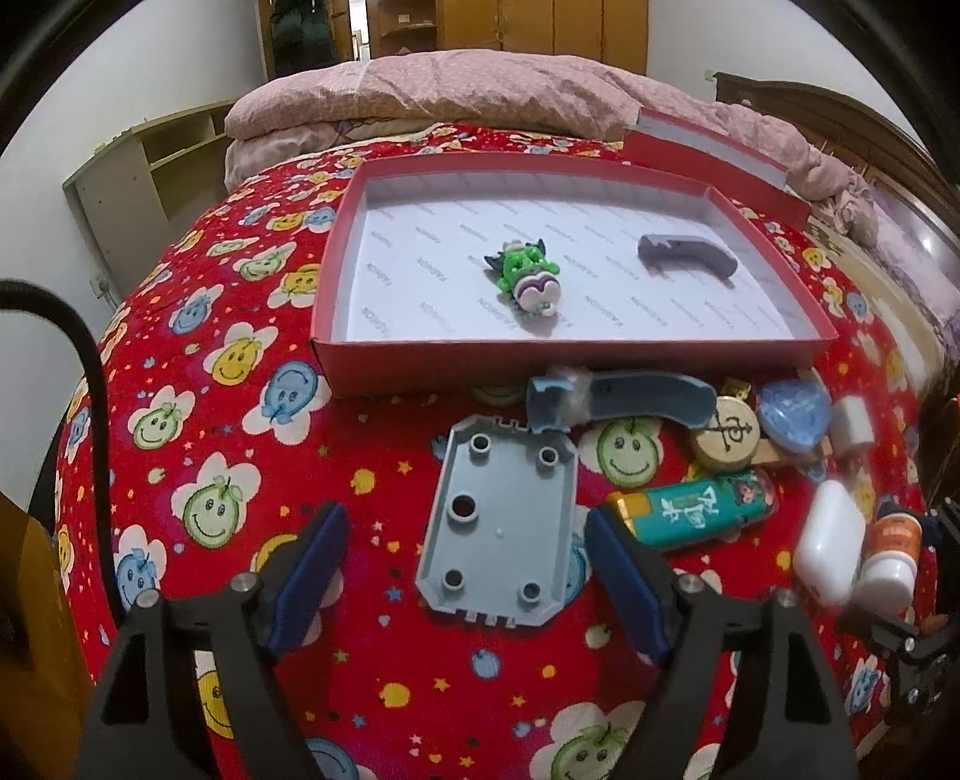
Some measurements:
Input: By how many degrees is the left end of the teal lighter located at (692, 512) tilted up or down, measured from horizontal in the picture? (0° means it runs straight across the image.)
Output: Down by 13°
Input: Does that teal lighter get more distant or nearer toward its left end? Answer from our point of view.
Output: Nearer
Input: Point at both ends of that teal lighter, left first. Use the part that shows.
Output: (610, 528) and (772, 491)
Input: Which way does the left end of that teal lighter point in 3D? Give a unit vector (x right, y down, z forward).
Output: [-0.99, 0.02, -0.14]
